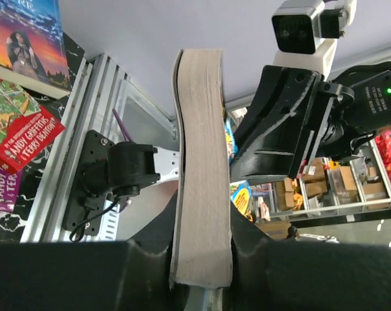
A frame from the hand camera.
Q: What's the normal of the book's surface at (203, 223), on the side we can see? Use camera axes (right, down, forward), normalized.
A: (-0.07, -0.41, -0.91)
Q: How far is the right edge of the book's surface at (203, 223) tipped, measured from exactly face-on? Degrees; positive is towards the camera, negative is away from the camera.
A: 3
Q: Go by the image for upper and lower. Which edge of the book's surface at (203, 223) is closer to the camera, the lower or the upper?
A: lower
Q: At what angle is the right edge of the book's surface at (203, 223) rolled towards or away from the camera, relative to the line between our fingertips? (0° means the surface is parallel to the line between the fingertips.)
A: 2 degrees towards
